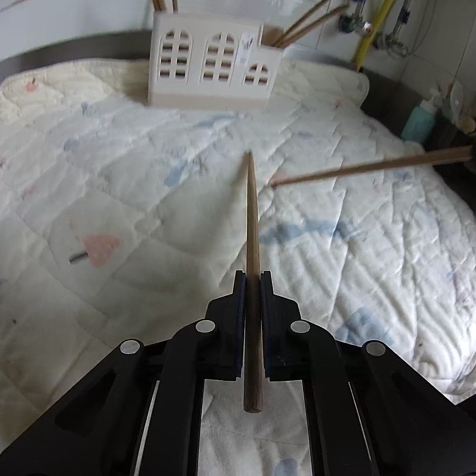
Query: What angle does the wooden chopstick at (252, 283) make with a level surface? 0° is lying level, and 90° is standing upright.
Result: 2°
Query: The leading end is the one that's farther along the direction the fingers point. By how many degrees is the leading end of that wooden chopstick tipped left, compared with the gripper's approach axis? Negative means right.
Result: 0
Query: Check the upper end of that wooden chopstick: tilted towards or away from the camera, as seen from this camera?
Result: away from the camera
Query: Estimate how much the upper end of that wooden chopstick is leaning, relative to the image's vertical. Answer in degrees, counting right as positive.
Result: 0
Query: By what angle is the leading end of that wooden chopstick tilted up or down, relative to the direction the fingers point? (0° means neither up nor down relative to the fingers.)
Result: up by 28°
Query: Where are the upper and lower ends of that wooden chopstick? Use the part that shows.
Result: (252, 151) and (253, 412)
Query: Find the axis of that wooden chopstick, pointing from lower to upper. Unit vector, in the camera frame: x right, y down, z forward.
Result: [0.04, -0.74, 0.67]
